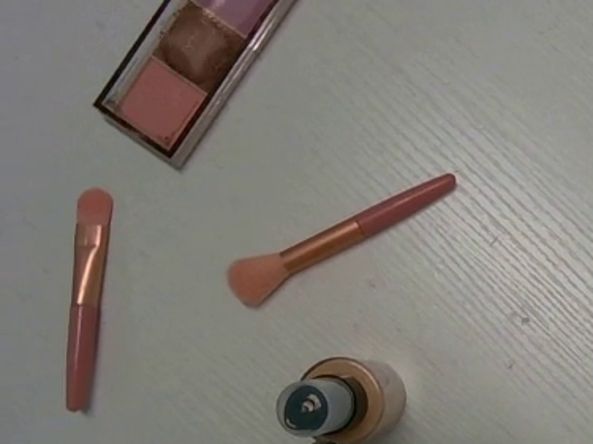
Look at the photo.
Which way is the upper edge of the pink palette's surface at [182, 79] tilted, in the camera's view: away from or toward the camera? away from the camera
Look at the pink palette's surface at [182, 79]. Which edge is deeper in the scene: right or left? the left edge
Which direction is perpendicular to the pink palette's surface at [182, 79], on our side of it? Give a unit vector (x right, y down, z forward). (-0.36, -0.25, -0.90)
